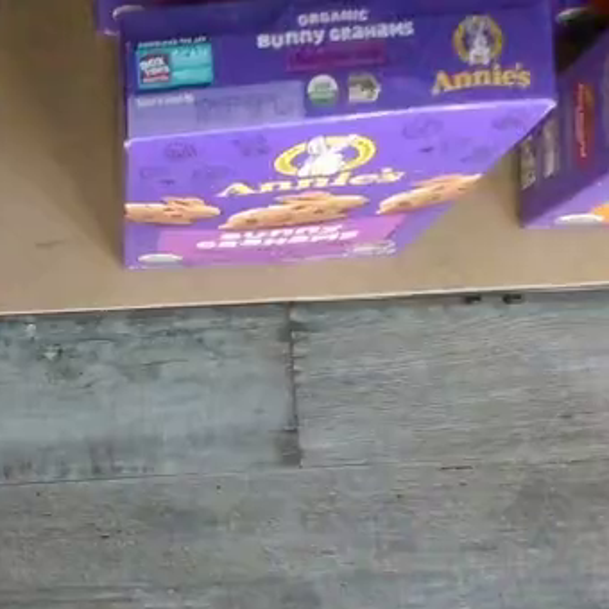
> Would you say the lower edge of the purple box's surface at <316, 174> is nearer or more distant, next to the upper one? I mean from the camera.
more distant
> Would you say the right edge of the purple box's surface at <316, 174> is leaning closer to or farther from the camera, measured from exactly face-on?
farther from the camera
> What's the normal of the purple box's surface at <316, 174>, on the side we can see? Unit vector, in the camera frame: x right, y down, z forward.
x=0.09, y=0.98, z=-0.19
